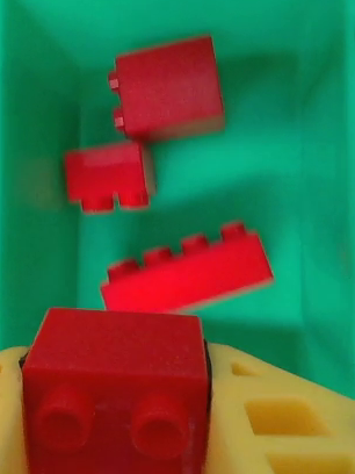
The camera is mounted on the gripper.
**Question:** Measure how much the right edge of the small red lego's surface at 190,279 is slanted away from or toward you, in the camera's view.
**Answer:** Toward by 4°

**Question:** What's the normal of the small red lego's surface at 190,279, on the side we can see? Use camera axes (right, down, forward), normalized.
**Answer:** x=-0.09, y=0.01, z=-1.00

